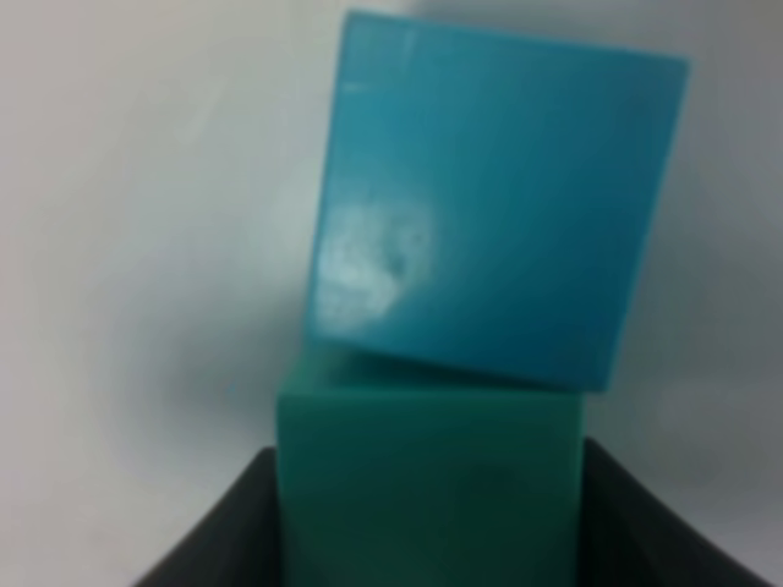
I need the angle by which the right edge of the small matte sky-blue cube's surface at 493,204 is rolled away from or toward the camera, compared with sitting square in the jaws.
8 degrees toward the camera.
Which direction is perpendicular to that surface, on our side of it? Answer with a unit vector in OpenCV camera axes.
[-0.12, 0.23, -0.97]
